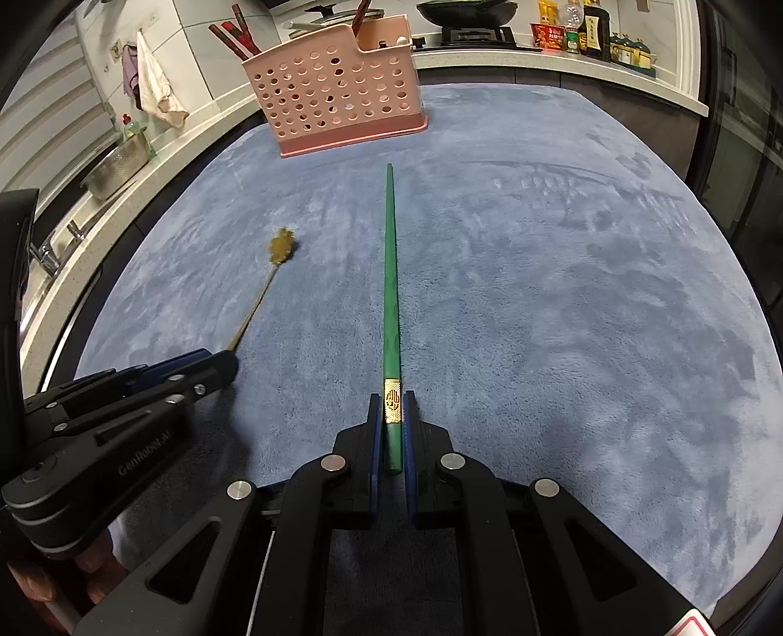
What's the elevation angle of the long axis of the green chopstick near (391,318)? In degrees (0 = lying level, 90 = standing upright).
2 degrees
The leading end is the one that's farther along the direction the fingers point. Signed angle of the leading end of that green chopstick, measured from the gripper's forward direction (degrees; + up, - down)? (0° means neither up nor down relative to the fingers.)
40
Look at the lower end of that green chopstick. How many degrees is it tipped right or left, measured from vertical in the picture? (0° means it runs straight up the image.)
1 degree right
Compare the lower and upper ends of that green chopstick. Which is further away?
Upper
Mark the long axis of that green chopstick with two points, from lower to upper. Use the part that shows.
(393,473) and (389,164)
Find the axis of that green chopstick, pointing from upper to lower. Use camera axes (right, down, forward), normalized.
[0.01, 0.80, -0.60]
